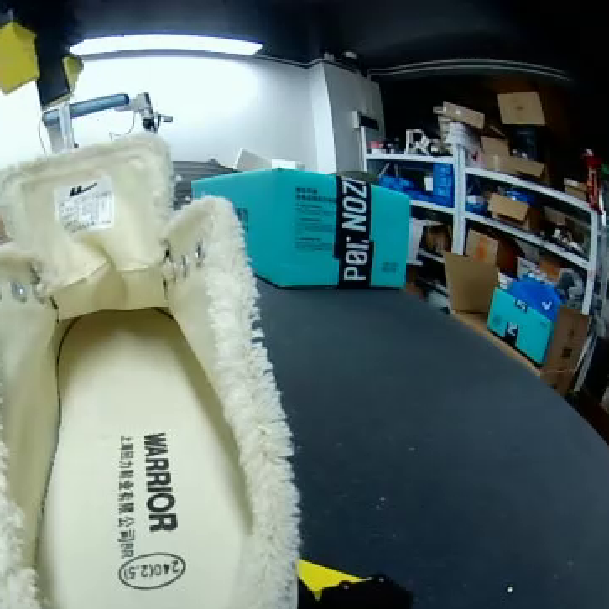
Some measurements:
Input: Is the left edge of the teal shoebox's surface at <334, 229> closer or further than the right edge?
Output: closer
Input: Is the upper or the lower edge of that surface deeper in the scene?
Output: the lower edge
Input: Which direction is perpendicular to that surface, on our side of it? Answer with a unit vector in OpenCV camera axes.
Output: x=0.52, y=0.31, z=-0.80
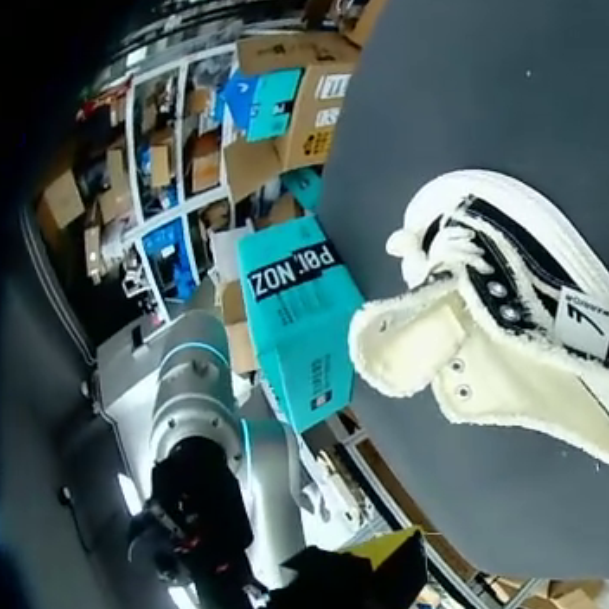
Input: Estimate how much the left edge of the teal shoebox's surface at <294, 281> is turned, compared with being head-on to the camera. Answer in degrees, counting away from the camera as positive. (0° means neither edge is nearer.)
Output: 0
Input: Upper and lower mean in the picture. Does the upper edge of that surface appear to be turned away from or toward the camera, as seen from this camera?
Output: away from the camera
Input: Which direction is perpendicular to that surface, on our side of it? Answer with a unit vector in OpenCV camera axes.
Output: x=0.01, y=-0.62, z=-0.79
